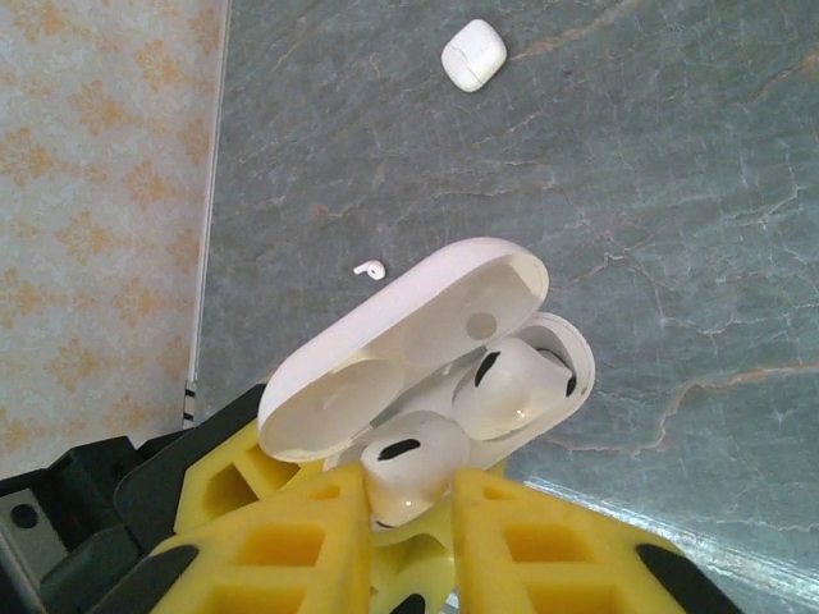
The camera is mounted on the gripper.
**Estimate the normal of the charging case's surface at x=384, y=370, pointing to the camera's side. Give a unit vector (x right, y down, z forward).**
[0.32, 0.60, -0.74]

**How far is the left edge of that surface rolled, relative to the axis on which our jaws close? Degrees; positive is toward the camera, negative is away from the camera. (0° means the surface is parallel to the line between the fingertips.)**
19

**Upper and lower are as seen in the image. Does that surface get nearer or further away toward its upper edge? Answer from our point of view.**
nearer

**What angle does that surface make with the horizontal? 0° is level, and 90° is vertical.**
65 degrees

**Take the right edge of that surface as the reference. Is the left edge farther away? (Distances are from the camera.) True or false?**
false

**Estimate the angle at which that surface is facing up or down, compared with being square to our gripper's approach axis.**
down by 13 degrees

